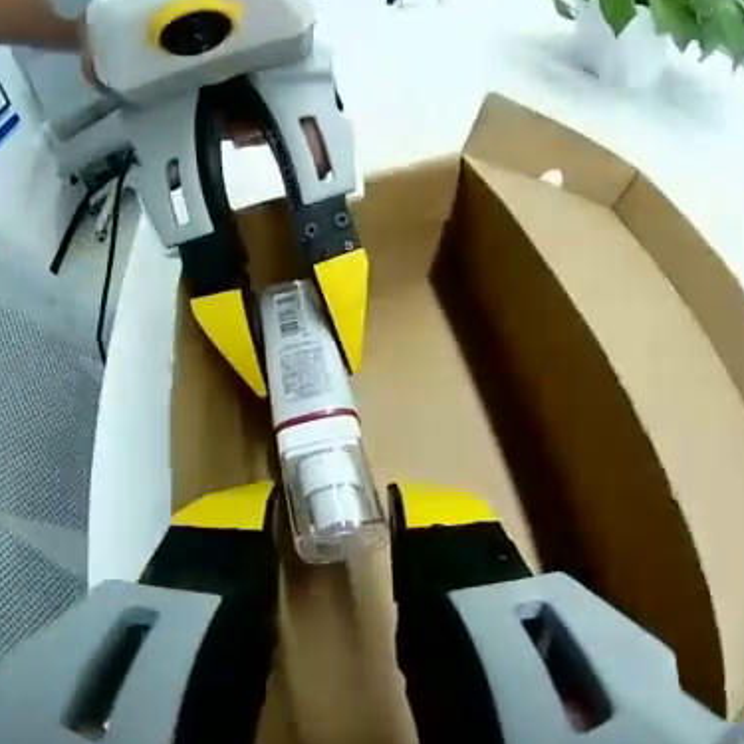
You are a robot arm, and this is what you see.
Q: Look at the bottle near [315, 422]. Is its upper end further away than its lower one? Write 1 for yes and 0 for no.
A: 1
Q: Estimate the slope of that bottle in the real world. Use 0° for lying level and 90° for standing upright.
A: 3°
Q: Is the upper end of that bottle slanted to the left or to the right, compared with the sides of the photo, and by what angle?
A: left by 12°
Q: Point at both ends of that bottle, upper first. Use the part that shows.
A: [288, 283] and [346, 559]
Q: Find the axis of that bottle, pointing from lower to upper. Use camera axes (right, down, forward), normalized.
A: [-0.26, -0.79, 0.55]
